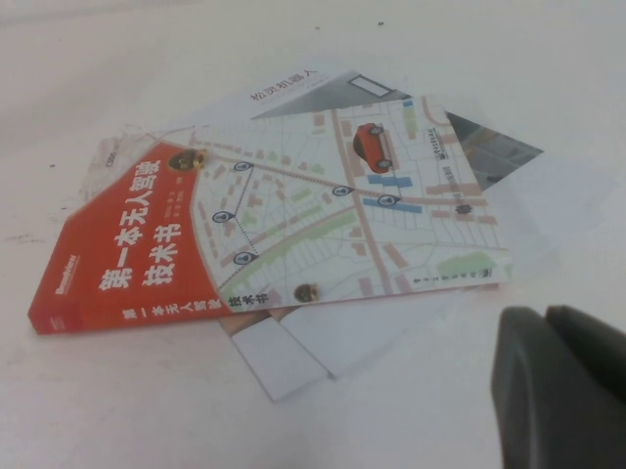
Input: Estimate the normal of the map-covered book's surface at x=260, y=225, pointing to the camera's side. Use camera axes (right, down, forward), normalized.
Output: [-0.11, -0.76, -0.64]
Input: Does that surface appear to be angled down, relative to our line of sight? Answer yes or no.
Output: no
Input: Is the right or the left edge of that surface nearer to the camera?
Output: the right edge
